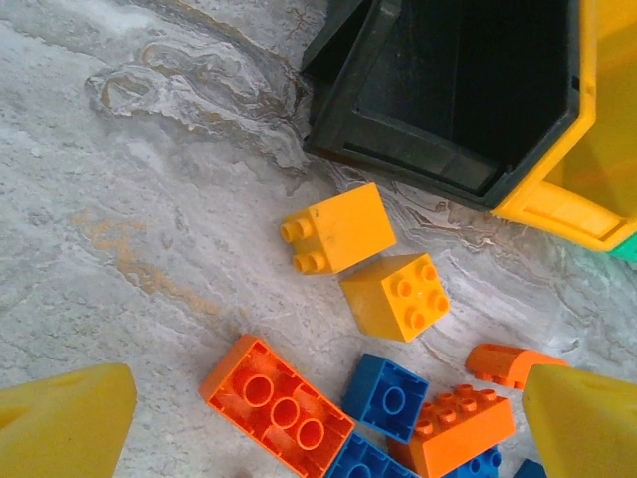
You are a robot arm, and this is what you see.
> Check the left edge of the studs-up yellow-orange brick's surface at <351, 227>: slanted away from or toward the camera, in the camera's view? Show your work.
Normal (right, down, forward): [0.46, -0.10, -0.88]
Result: toward
